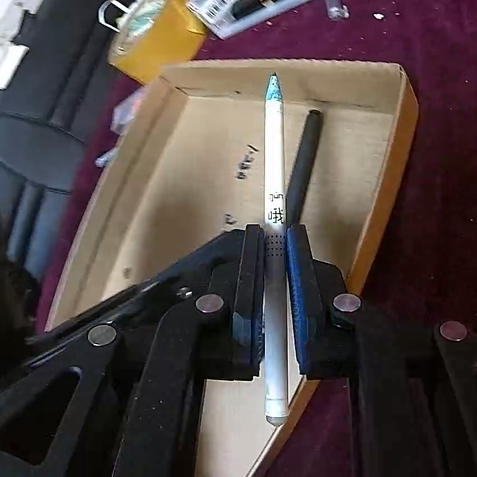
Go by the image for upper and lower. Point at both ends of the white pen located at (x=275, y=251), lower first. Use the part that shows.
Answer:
(x=277, y=425) and (x=273, y=74)
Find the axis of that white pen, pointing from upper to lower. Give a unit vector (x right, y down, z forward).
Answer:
x=-0.04, y=0.93, z=-0.37
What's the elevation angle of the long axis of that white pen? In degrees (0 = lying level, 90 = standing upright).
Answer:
7°
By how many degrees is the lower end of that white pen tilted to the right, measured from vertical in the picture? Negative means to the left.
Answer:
1
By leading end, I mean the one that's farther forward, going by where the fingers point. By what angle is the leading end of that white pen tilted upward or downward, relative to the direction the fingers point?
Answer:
Up by 38°
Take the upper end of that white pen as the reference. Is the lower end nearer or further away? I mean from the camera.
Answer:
Nearer
